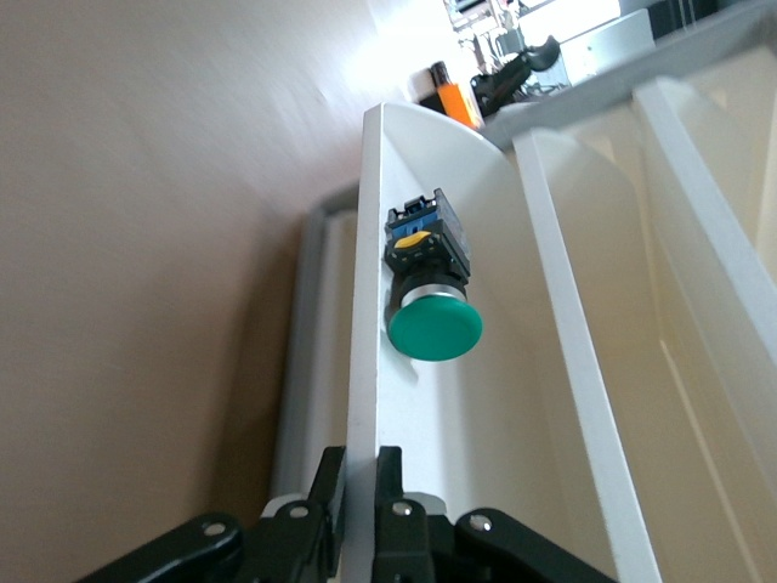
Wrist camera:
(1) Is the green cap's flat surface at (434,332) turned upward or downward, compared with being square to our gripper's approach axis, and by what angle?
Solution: 36° downward.
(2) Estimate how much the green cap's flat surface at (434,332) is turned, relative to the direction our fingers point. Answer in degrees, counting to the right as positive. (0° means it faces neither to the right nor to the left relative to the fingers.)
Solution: -2
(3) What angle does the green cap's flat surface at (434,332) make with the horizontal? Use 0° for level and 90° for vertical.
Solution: 84°.
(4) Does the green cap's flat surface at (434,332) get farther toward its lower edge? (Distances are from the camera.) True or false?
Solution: True.
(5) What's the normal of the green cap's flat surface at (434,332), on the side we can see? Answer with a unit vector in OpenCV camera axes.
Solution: (-0.03, 0.65, -0.76)
